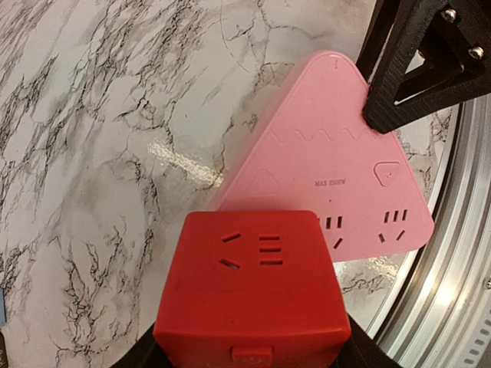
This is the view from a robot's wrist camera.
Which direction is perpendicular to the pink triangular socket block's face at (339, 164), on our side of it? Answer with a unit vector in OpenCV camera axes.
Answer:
x=-0.04, y=0.34, z=-0.94
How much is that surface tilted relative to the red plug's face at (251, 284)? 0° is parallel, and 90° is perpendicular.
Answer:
80°
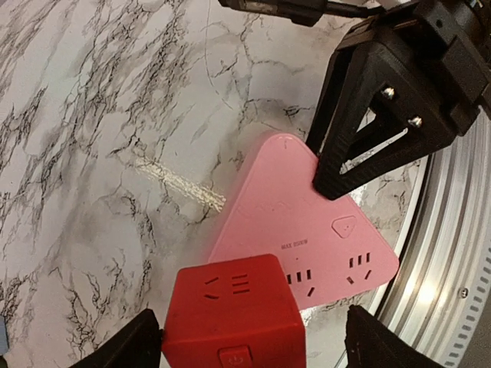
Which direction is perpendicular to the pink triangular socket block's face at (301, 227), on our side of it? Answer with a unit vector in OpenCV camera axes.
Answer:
x=0.07, y=0.22, z=-0.97
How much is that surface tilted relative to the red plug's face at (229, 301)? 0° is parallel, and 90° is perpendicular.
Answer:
88°
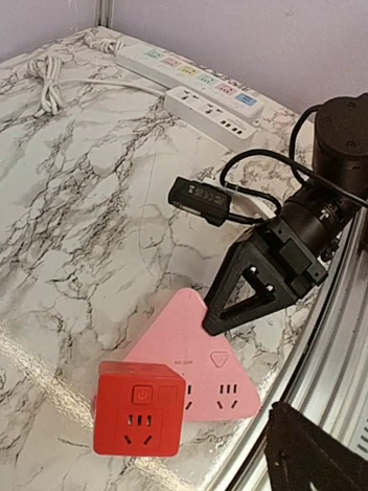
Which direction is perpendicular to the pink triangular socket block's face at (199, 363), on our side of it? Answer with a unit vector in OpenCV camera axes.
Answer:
x=0.20, y=-0.20, z=-0.96
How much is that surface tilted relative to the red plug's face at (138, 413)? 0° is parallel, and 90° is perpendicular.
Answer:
1°
